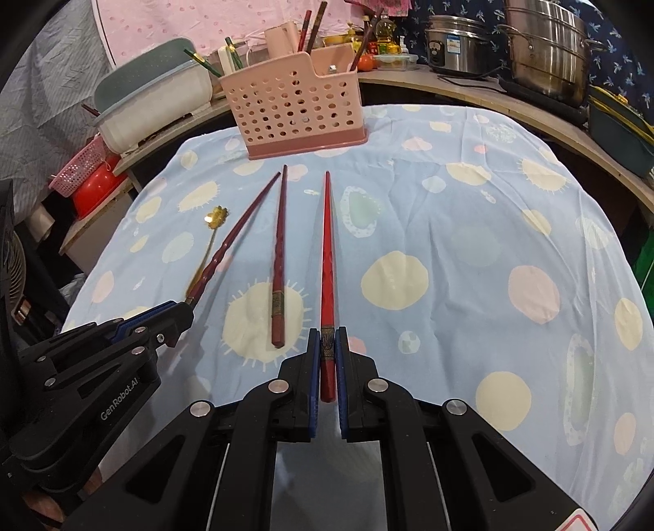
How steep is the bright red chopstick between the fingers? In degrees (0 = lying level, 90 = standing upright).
11 degrees
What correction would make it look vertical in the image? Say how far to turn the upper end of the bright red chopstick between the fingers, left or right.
0 degrees
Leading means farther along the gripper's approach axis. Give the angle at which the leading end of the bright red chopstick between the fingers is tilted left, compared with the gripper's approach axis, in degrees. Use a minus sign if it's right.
0
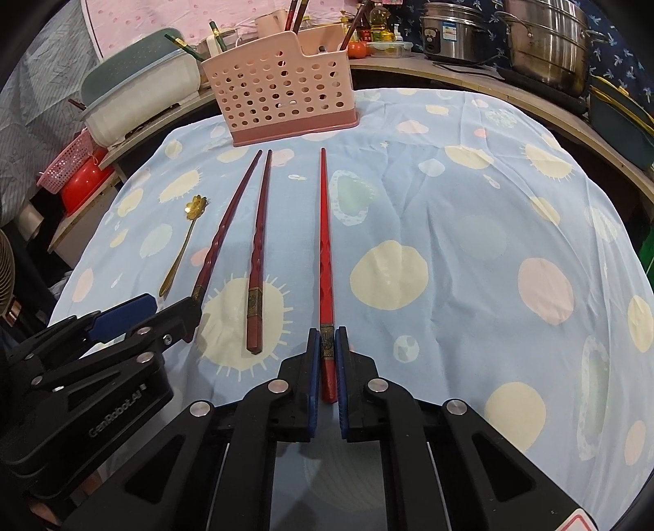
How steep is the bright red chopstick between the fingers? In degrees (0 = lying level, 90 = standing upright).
3 degrees
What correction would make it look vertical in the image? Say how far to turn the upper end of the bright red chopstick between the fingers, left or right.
turn it 1 degree right
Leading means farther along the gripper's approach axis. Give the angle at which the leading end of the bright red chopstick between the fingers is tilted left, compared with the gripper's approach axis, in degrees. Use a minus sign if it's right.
2
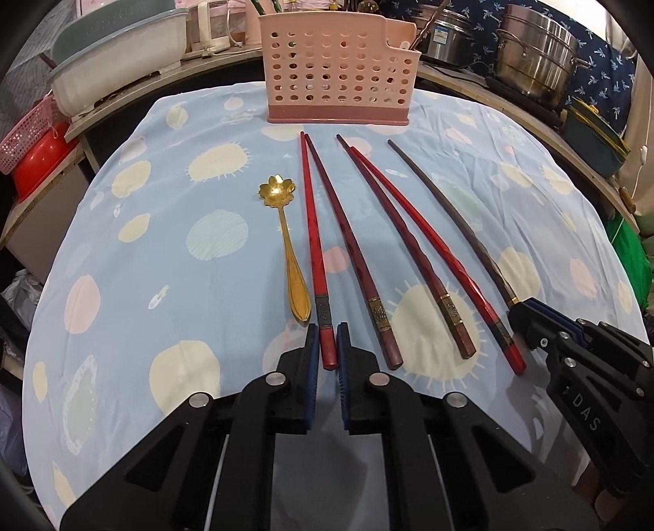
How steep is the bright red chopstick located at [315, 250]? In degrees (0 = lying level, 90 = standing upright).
0 degrees
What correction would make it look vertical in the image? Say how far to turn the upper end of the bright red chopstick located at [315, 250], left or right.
turn it 7 degrees right
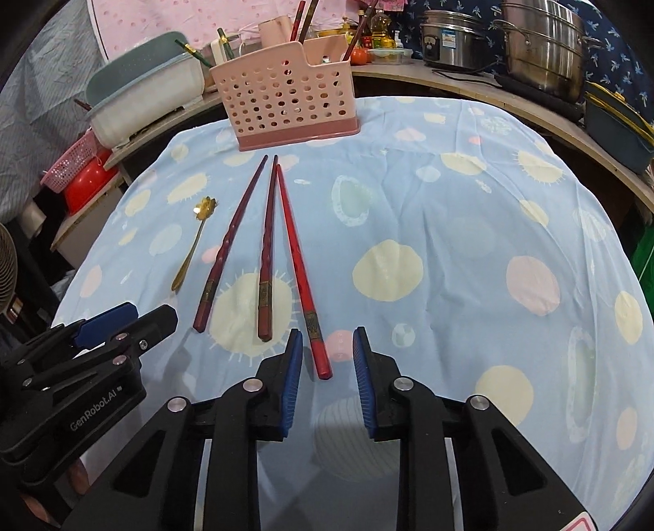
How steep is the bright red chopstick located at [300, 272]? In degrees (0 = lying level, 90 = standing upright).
1 degree
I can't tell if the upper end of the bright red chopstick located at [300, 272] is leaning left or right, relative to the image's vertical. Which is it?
left
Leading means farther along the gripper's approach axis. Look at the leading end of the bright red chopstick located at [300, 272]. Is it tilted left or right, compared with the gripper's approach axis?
left
